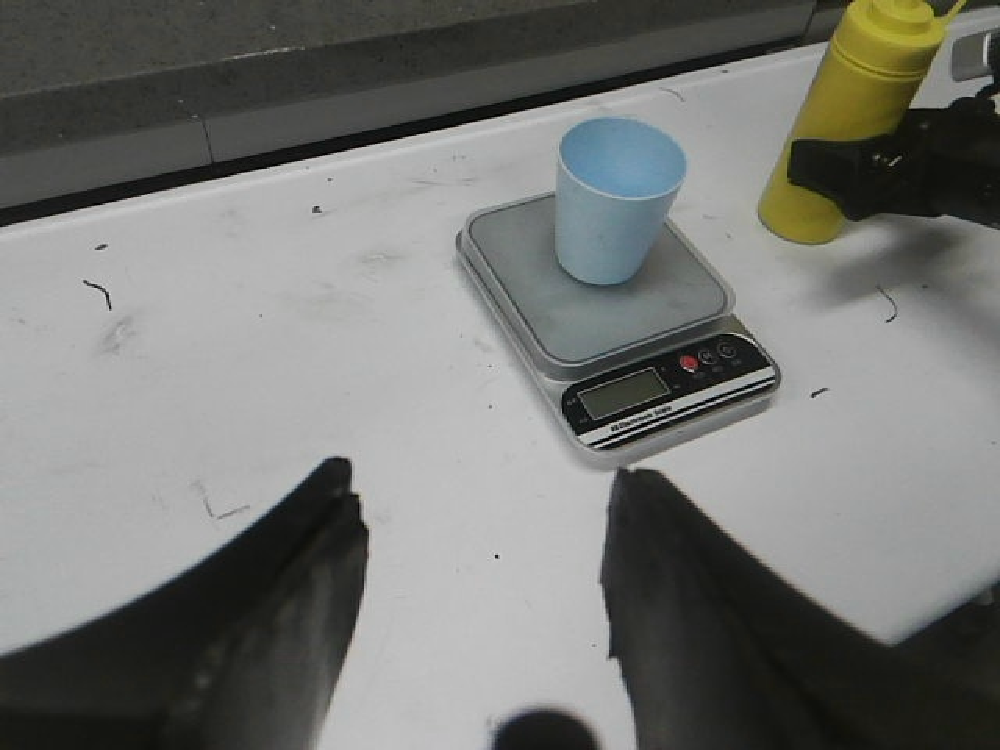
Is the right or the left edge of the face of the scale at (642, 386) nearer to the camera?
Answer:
Left
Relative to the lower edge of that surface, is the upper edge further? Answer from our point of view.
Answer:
Yep
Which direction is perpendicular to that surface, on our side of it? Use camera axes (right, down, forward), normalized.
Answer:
[0.13, -0.52, -0.84]
